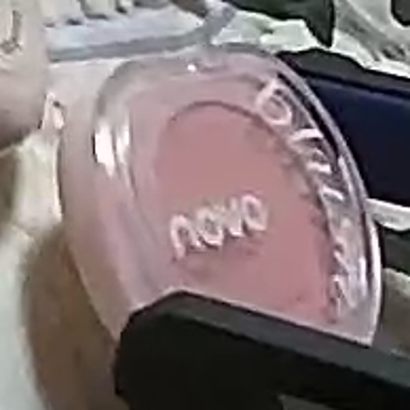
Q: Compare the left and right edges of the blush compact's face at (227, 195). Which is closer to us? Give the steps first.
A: Normal (right, down, forward): x=0.66, y=-0.34, z=-0.67
Result: Left.
